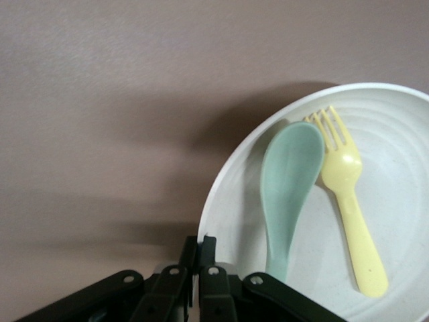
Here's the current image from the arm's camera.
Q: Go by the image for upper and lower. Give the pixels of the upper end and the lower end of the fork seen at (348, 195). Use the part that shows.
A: (327, 107) and (372, 296)
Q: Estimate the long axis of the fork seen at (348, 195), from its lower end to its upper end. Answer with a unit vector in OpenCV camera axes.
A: x=-0.36, y=-0.89, z=-0.29
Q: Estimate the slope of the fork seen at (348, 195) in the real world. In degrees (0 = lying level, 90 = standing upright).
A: 1°
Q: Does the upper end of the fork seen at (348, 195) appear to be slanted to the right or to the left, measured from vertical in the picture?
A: to the left
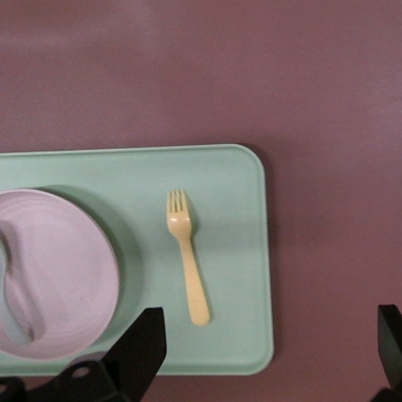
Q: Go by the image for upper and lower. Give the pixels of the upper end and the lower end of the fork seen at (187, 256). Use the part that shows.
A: (173, 190) and (202, 325)
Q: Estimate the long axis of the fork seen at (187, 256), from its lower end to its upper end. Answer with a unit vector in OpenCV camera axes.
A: x=-0.20, y=-0.97, z=-0.17
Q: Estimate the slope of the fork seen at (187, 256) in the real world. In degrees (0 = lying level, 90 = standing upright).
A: 2°
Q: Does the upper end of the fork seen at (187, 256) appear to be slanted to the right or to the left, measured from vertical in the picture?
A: to the left
